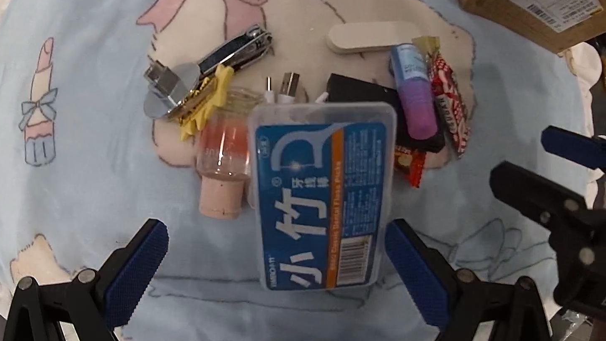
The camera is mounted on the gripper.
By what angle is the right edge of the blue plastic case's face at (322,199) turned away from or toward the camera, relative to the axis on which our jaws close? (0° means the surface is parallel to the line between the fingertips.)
2° toward.
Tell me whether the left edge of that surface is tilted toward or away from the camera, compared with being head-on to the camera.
Toward.
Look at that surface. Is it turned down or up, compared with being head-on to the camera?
Down.
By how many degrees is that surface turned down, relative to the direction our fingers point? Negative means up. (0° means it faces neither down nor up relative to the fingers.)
-4
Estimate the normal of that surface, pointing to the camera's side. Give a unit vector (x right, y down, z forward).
(0.07, 0.29, -0.96)
